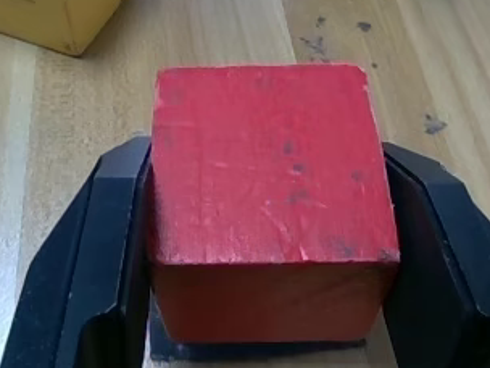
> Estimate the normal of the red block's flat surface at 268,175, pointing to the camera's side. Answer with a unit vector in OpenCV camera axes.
x=0.01, y=-0.48, z=-0.88
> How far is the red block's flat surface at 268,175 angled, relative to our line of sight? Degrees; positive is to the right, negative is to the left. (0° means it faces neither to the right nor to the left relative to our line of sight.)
3
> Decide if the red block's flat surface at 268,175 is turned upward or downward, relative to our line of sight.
upward
